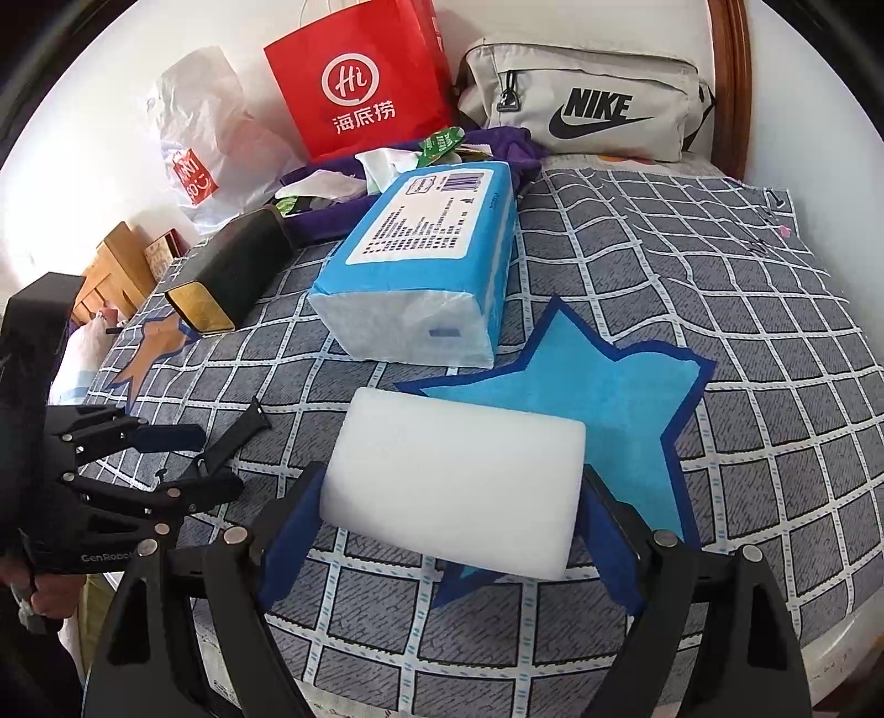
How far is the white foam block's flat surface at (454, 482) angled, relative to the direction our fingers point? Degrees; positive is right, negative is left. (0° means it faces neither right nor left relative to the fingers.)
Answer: -10
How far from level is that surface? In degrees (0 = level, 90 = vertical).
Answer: 11°
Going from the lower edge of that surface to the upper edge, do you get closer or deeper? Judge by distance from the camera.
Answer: deeper
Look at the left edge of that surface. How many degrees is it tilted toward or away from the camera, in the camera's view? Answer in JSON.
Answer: {"direction": "away", "degrees": 7}
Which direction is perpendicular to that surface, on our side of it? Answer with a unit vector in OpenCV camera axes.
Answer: [-0.15, -0.50, -0.85]
